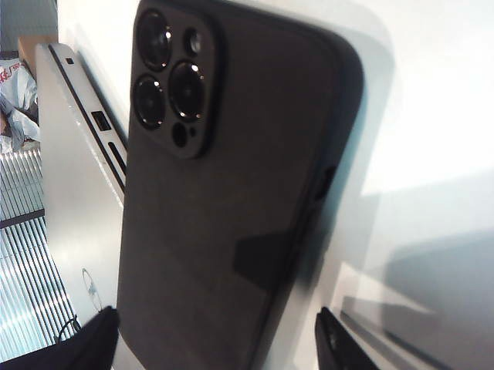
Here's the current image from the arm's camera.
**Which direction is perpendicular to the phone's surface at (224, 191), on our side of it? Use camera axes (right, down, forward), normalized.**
(-0.67, 0.24, -0.70)

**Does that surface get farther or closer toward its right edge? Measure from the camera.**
closer

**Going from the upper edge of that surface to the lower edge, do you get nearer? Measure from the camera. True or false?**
false

